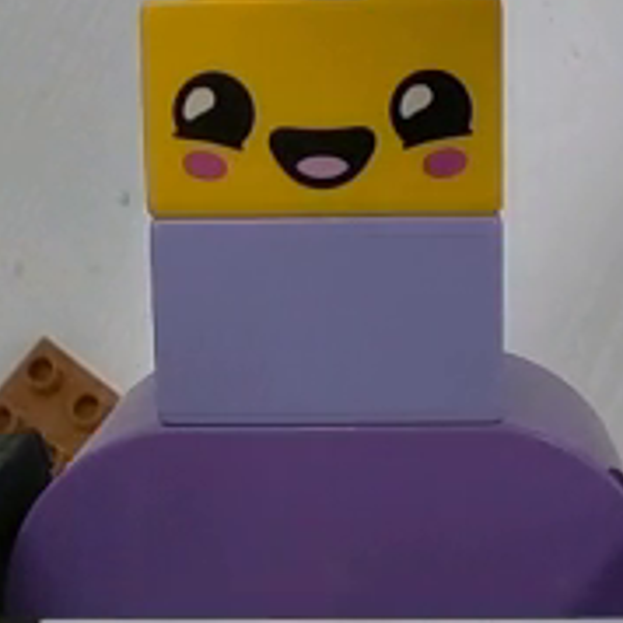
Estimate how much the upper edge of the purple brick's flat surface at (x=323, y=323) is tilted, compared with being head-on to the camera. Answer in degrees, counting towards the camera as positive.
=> 14
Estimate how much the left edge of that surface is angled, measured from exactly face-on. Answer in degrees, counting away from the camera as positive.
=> 3
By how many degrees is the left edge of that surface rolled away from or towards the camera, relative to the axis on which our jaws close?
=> 0 degrees.
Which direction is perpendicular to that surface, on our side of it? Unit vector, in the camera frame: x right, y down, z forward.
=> [-0.05, 0.24, -0.97]
